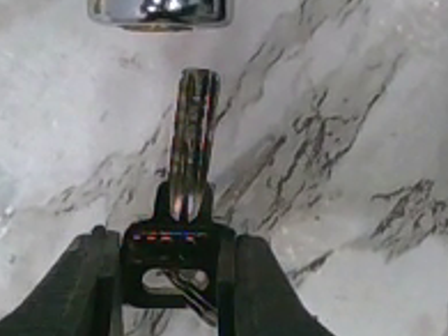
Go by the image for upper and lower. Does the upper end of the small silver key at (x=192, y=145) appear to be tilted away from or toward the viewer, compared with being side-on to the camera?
away from the viewer
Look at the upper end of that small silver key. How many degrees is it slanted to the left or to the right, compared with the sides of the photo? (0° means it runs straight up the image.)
to the right by 5 degrees
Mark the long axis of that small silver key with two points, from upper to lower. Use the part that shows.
(x=199, y=69) and (x=186, y=222)
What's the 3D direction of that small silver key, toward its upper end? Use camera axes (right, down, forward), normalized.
[0.05, -0.82, 0.57]
